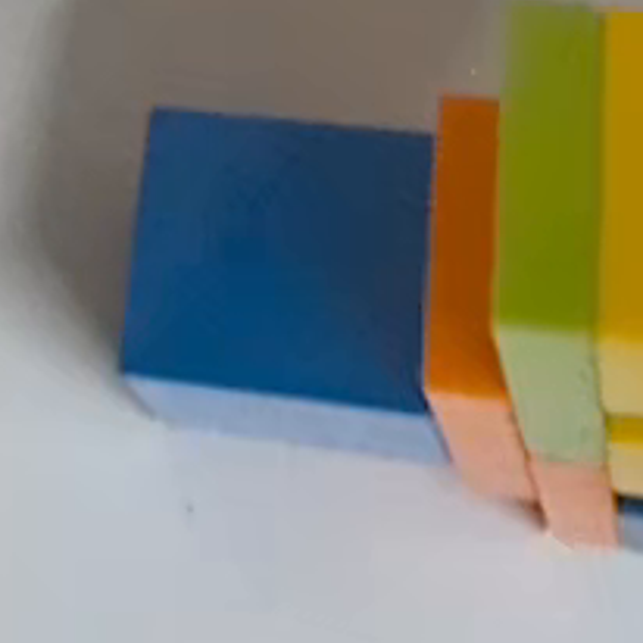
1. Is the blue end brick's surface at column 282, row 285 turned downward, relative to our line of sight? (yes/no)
no
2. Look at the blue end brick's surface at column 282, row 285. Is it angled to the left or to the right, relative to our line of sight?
left
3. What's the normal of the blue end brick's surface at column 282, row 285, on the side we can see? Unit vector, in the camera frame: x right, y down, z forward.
[-0.13, -0.16, -0.98]
